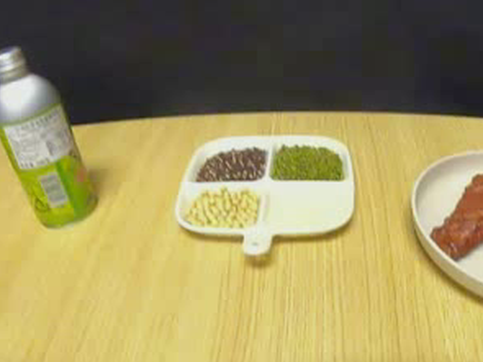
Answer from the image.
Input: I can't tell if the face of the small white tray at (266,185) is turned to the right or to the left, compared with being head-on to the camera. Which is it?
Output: left
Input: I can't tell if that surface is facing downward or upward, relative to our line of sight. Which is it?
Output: up
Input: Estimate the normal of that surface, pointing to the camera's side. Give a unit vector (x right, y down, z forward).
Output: [-0.15, -0.79, -0.59]
